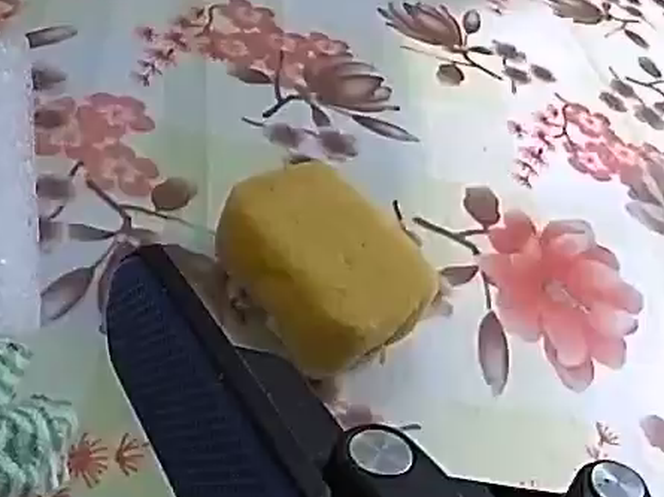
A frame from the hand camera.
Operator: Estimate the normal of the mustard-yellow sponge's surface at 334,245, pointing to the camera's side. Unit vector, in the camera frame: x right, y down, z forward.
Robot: [0.33, -0.69, -0.64]
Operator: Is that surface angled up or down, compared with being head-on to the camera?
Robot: up
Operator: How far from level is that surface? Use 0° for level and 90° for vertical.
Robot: 3 degrees
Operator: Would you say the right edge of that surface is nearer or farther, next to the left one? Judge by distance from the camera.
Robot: farther
